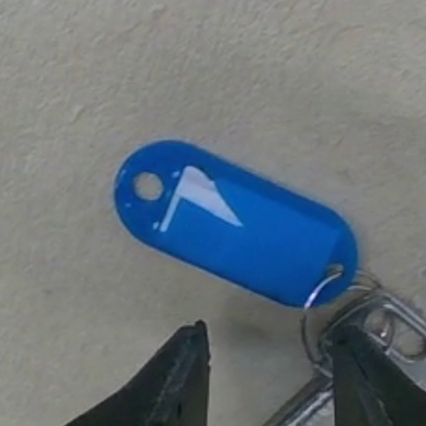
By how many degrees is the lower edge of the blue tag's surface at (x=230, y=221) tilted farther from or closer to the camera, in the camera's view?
Farther from the camera by 18°
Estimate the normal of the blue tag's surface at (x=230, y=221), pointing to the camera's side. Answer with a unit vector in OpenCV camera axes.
x=-0.14, y=0.29, z=-0.95
